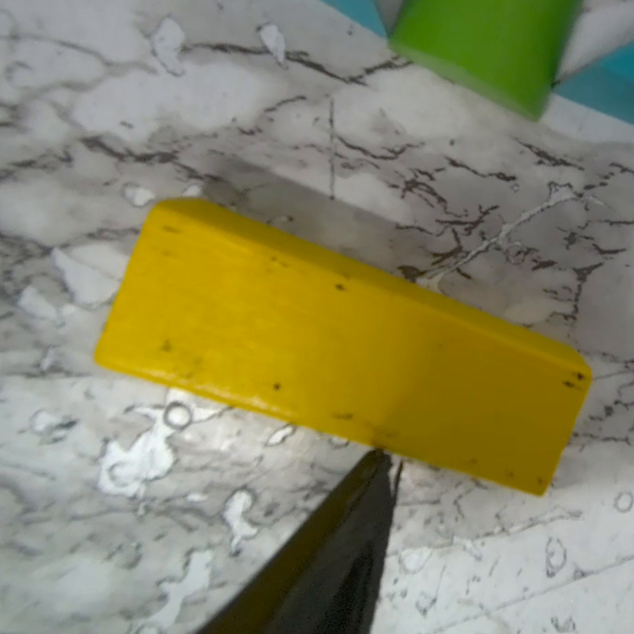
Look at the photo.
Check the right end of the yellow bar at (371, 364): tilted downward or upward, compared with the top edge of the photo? Down.
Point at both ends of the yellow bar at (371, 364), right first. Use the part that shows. (575, 439) and (114, 268)
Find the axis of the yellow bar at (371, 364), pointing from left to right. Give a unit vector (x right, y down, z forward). x=0.91, y=0.39, z=-0.11
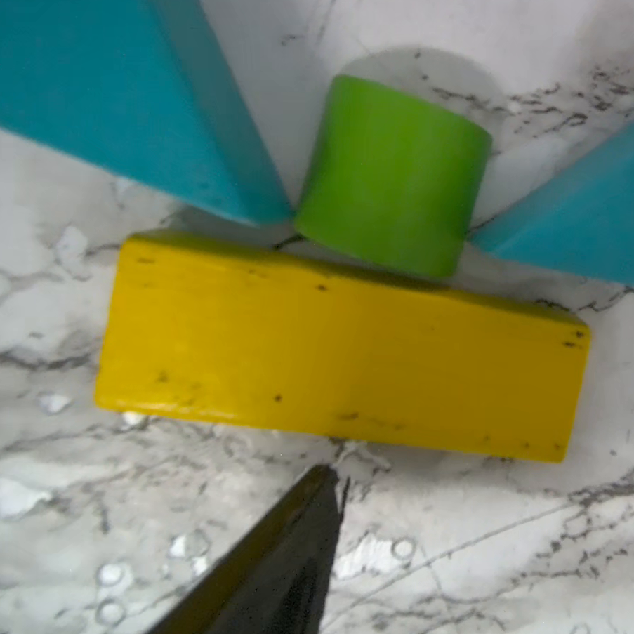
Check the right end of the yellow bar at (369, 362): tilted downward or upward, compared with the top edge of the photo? Down.
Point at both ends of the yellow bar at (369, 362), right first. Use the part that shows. (584, 394) and (94, 320)
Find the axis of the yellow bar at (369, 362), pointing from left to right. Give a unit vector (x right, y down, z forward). x=0.97, y=0.19, z=-0.11
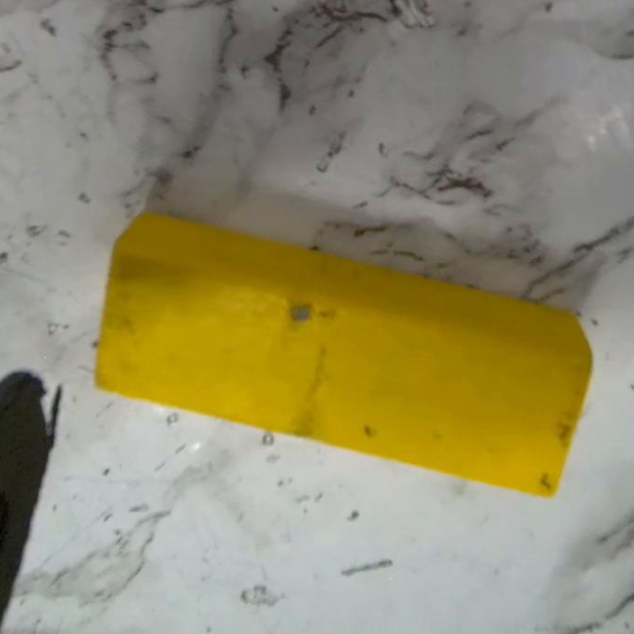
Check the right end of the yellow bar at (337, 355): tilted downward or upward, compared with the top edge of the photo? Down.
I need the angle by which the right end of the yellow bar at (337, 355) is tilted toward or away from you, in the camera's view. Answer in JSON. {"direction": "away", "degrees": 5}
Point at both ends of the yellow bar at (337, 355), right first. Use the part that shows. (587, 427) and (101, 287)
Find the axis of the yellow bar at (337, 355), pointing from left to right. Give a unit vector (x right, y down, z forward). x=0.97, y=0.25, z=0.03
